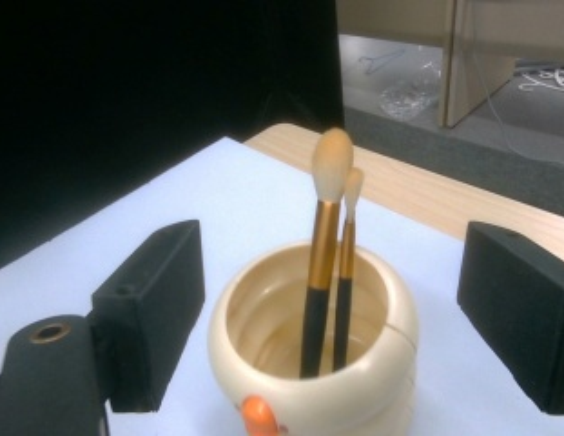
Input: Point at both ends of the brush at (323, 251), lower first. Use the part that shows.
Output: (309, 377) and (336, 129)
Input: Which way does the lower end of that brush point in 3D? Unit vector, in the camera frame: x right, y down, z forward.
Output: [-0.07, 0.95, 0.29]
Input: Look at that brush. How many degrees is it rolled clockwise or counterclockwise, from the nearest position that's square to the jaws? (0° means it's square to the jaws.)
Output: 4° clockwise
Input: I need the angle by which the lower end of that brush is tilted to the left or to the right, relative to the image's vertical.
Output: 6° to the left
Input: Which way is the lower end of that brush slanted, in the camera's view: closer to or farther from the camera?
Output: Farther from the camera
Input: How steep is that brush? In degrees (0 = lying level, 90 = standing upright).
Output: 63°
